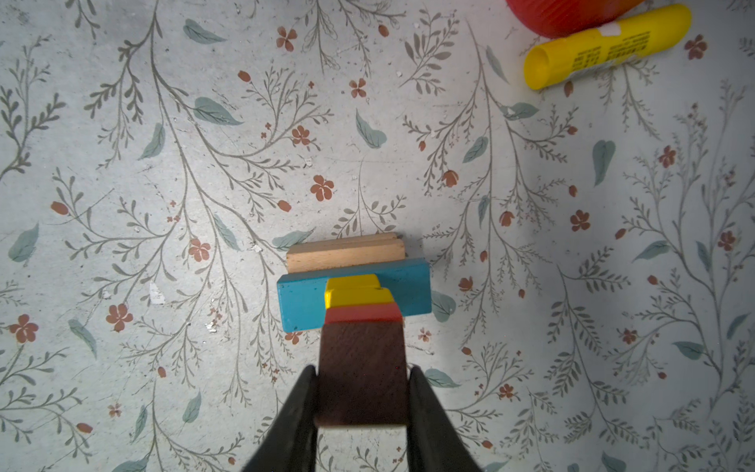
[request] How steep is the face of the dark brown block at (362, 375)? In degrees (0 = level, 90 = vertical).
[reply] 33 degrees
